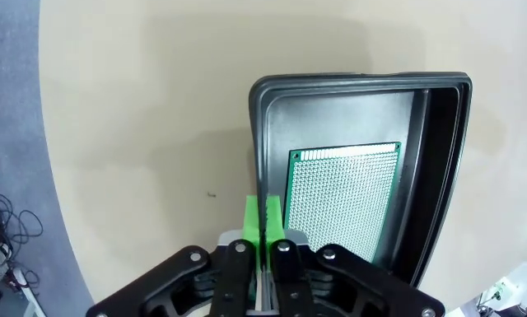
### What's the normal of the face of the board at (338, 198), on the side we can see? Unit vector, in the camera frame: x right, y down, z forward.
[0.18, 0.41, -0.89]

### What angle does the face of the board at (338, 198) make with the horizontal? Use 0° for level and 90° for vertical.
5 degrees

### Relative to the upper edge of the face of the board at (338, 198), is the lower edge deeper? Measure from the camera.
yes

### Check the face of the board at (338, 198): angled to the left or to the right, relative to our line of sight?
right

